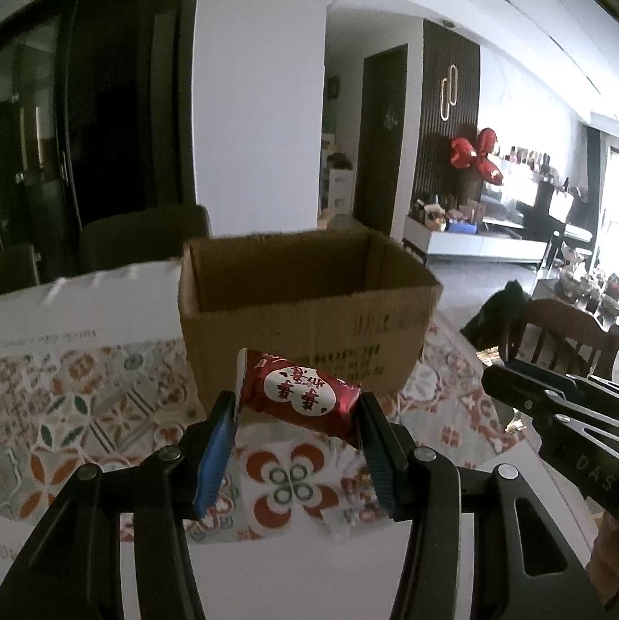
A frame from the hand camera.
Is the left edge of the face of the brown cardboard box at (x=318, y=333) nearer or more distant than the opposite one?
Nearer.

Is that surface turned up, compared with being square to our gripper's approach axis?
No.

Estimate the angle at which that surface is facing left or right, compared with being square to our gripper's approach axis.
16° right.

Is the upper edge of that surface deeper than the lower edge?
No.

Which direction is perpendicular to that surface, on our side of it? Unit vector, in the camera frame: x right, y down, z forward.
[0.29, 0.58, -0.76]

